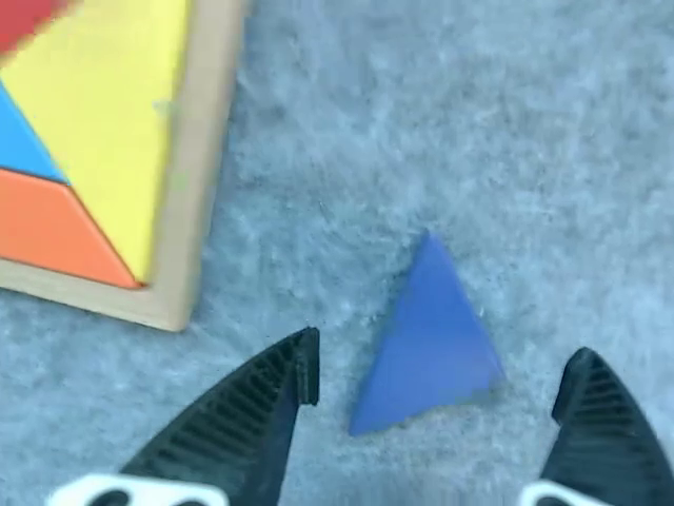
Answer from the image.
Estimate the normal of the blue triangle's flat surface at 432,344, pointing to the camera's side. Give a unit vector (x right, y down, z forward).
[-0.10, 0.22, -0.97]
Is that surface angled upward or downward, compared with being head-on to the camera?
Downward.
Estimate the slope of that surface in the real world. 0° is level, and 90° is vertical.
2 degrees.
